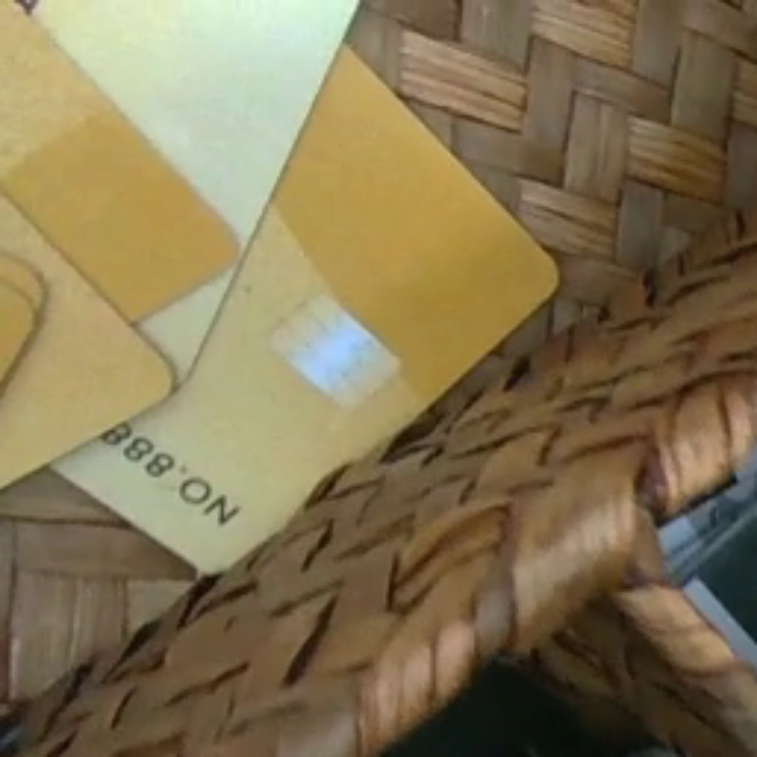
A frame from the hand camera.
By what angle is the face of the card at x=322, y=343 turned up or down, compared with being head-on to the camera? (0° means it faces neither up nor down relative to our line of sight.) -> 1 degree down.
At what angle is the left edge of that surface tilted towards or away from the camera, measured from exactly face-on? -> 8 degrees towards.
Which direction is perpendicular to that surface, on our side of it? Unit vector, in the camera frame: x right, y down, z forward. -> x=0.16, y=0.04, z=-0.99
